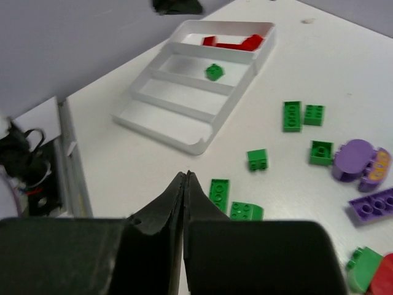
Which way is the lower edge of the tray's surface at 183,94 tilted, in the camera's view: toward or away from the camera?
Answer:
Toward the camera
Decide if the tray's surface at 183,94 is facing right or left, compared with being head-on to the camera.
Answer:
Left
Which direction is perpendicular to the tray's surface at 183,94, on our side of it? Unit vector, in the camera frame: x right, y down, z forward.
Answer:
[-0.28, -0.55, -0.79]
